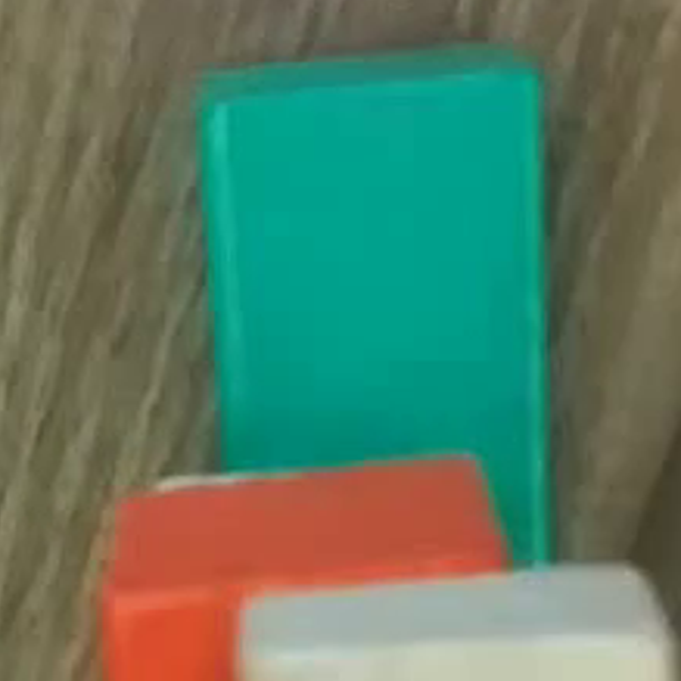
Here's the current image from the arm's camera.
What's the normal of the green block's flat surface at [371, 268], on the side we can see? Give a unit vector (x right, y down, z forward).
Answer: (0.06, 0.18, -0.98)
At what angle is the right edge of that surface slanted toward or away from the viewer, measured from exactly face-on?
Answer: Away by 4 degrees.
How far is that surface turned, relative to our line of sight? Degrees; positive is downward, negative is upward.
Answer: 9
